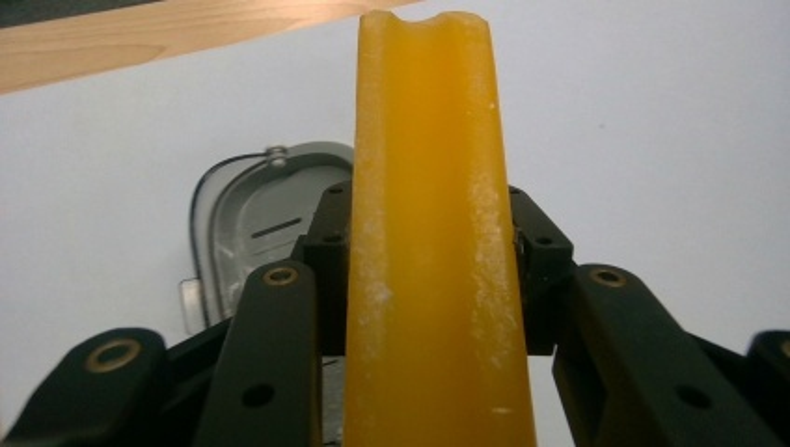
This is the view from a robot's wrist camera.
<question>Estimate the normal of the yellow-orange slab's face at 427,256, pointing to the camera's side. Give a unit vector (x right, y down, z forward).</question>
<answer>[0.00, -0.35, -0.94]</answer>
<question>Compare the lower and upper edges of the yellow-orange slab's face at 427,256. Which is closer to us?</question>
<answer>lower</answer>
